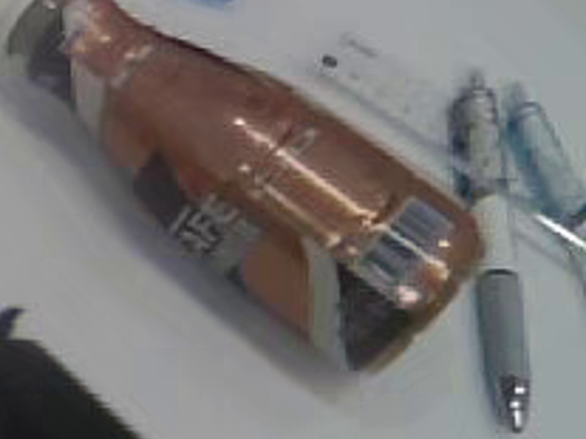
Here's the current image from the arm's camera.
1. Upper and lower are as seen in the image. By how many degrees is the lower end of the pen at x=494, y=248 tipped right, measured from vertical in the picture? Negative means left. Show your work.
Ends: lower x=516, y=431; upper x=472, y=72
Result: 7
